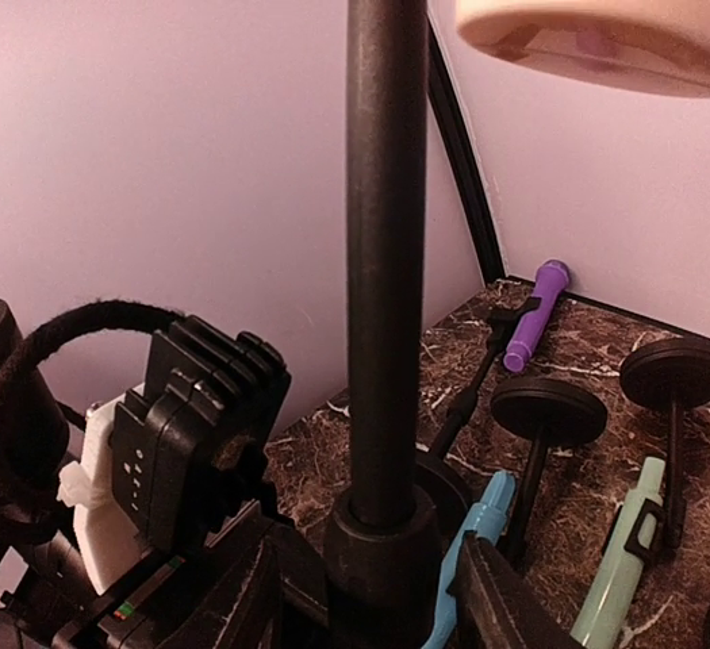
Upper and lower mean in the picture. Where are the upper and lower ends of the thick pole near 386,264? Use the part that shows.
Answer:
386,0 and 382,528
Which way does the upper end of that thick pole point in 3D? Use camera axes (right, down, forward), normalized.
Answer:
x=-0.01, y=-0.95, z=-0.32
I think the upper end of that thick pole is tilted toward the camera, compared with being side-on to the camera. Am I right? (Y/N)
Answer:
Y
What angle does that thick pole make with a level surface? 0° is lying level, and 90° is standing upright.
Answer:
67°
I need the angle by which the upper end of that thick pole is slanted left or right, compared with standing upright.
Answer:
right by 21°
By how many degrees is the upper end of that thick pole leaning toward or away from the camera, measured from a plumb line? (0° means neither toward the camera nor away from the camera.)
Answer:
away from the camera by 10°
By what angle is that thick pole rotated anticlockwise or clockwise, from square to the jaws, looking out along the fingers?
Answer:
0°
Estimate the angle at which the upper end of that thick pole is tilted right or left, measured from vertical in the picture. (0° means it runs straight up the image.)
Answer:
0°
